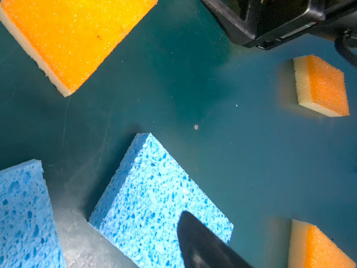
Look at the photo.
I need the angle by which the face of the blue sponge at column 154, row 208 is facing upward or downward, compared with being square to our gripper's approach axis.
34° upward

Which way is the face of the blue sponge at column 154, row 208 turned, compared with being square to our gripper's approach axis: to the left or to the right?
to the right

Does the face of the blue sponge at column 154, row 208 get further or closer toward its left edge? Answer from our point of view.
closer

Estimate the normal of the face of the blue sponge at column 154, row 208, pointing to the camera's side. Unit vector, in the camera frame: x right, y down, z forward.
x=0.77, y=-0.01, z=-0.64

